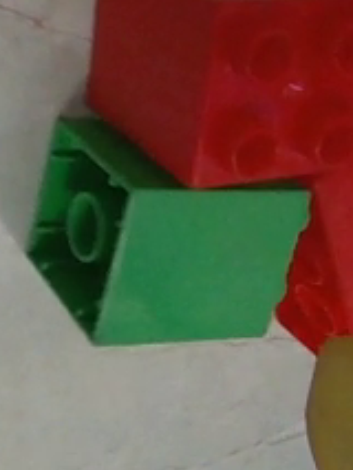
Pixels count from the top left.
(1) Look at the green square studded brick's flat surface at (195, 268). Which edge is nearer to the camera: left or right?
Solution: Left
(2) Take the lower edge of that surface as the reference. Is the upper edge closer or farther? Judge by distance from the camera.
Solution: Closer
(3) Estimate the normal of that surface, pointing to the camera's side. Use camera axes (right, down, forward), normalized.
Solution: [0.51, 0.48, -0.71]
